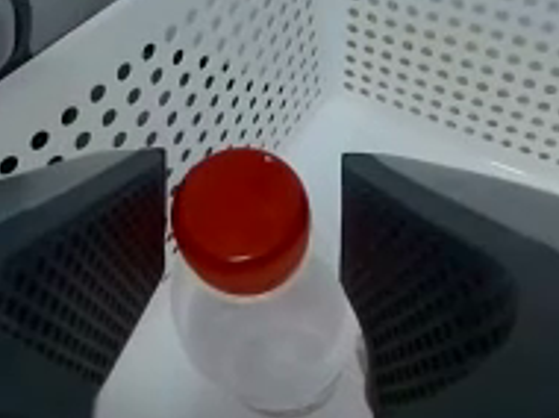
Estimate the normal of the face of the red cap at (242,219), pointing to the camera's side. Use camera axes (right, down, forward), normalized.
(0.00, -0.28, -0.96)

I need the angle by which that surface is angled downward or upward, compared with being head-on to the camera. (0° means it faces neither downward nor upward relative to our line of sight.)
15 degrees up.

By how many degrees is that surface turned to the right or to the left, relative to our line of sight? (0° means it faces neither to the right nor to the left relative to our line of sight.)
4 degrees left.

